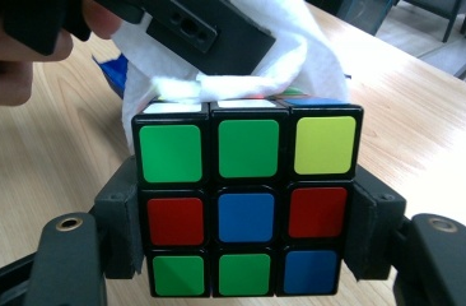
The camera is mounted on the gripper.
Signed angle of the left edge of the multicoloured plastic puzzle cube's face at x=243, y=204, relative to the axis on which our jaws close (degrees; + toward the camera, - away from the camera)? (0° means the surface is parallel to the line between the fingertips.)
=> 1
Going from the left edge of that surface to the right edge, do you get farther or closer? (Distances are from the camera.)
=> farther
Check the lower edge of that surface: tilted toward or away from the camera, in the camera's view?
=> away from the camera
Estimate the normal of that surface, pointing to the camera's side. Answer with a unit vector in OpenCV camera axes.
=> (0.10, 0.27, -0.96)
